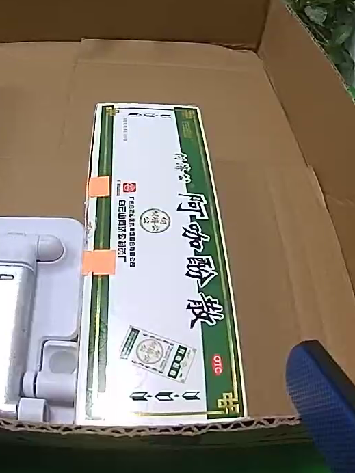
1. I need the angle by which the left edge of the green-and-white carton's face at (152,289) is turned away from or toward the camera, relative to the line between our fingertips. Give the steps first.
Normal (right, down, forward): x=0.11, y=-0.59, z=-0.80
Line between the fingertips: x=0.99, y=0.00, z=0.17
Result: 1 degree away
